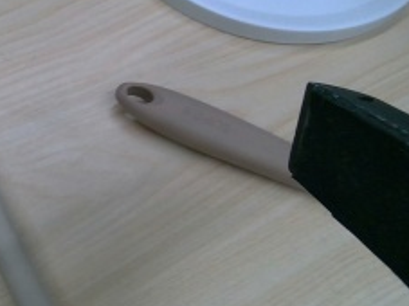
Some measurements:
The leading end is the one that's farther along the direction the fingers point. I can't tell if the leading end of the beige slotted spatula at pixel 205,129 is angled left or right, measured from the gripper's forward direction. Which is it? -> Left.
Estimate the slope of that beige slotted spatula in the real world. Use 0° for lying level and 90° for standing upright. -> 1 deg.
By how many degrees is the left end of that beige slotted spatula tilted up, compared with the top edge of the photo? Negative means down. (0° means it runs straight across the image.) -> 24
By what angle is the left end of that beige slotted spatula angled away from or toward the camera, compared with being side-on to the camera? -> 9 deg toward.
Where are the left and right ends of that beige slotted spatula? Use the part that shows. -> 116,88 and 310,176
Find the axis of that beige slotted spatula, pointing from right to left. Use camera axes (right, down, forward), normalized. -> x=-0.89, y=-0.42, z=-0.17
